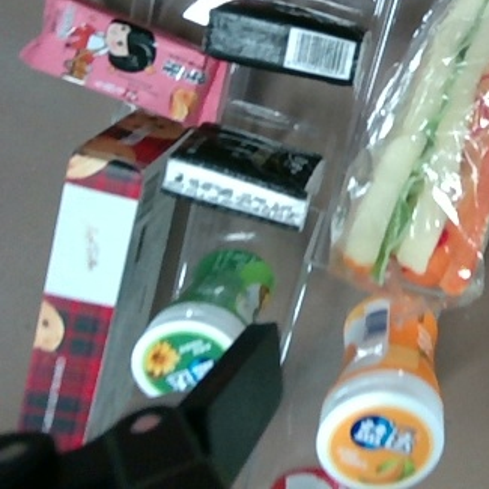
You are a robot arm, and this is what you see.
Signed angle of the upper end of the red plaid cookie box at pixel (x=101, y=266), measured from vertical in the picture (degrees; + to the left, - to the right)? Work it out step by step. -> Ends: upper (x=135, y=110); lower (x=60, y=449)
Result: -13
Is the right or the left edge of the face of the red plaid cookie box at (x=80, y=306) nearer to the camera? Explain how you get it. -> Normal (right, down, forward): (-0.25, 0.47, -0.85)
Result: right
